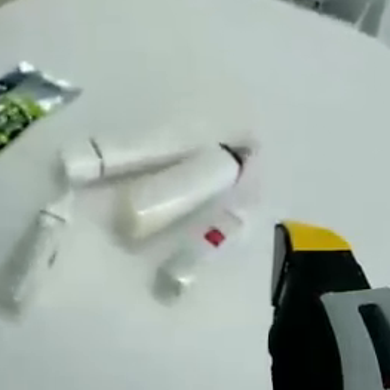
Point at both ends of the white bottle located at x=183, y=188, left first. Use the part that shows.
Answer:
x=117, y=225 and x=245, y=146
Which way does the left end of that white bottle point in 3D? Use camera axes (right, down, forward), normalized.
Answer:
x=-0.72, y=0.46, z=-0.52
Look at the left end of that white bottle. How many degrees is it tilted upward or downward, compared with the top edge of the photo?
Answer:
32 degrees down
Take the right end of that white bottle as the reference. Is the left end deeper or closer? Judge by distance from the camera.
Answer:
Closer
